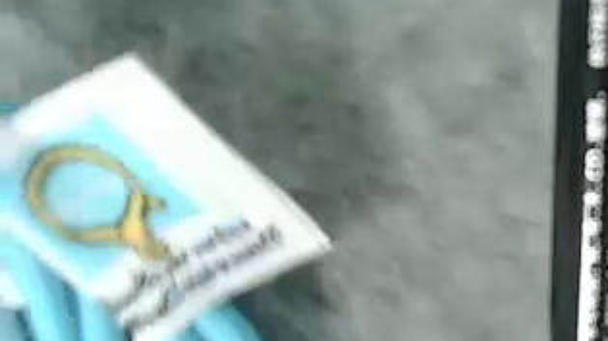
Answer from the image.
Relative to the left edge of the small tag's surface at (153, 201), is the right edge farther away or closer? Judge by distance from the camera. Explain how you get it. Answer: Normal (right, down, forward): x=-0.13, y=0.22, z=-0.97
Result: closer
